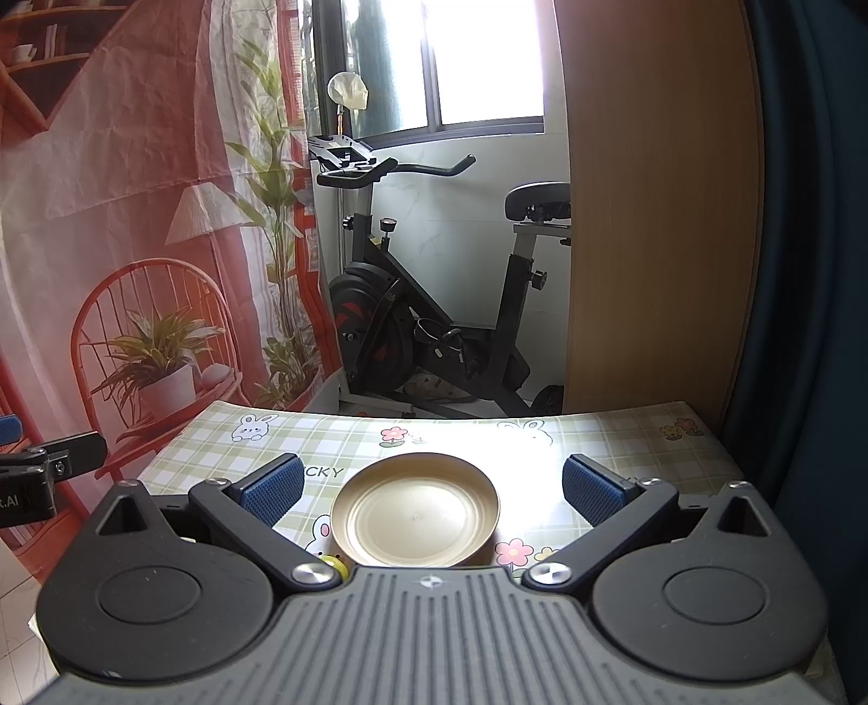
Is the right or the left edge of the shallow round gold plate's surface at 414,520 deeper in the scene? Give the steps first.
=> Normal (right, down, forward): x=-0.10, y=-0.88, z=-0.46
Result: left
